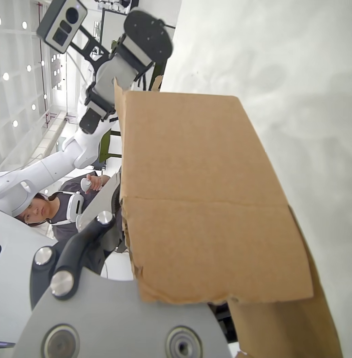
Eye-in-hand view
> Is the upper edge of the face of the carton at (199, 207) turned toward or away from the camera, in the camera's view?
Away
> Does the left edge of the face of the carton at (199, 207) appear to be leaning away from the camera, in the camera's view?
No
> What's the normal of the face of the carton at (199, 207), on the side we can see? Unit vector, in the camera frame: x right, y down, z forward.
x=0.30, y=-0.46, z=-0.84
